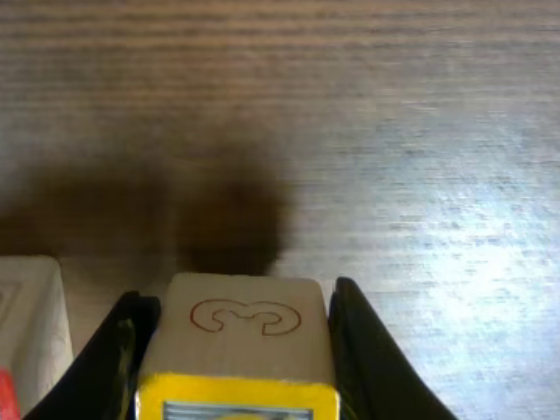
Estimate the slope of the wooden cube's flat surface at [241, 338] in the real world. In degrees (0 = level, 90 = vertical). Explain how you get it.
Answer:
Normal (right, down, forward): [0.04, -0.88, -0.47]
Up: [0.14, 0.47, -0.87]
Result: 90 degrees
